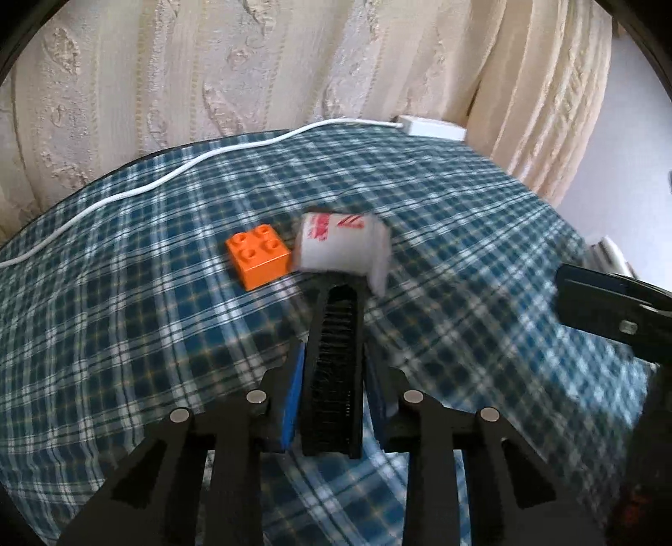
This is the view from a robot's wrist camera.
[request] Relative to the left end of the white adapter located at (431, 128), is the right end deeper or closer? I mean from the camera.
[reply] deeper
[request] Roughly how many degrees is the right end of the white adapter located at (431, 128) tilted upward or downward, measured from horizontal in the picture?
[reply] down by 9°
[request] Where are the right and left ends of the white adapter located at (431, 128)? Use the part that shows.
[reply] (465, 135) and (396, 123)
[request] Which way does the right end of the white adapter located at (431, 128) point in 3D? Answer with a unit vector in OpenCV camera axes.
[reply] (0.90, -0.23, 0.37)
